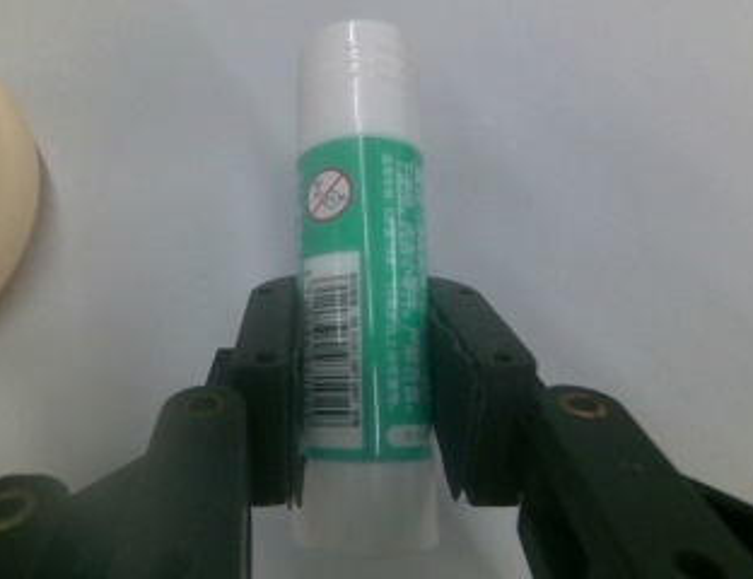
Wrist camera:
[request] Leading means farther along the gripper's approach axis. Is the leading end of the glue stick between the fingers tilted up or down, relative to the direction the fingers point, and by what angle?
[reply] 59° up
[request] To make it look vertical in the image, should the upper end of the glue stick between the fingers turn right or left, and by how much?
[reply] Turn it 1° right
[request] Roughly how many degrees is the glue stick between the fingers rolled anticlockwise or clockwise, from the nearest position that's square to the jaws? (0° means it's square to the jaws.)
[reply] 0°
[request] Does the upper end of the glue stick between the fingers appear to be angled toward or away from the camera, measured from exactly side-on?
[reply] Away
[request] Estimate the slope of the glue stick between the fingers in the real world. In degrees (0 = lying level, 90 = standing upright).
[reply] 7°
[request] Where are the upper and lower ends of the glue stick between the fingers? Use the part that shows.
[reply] (354, 22) and (364, 555)
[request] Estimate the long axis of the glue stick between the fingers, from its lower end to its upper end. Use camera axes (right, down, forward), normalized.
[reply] (-0.02, -0.97, 0.22)
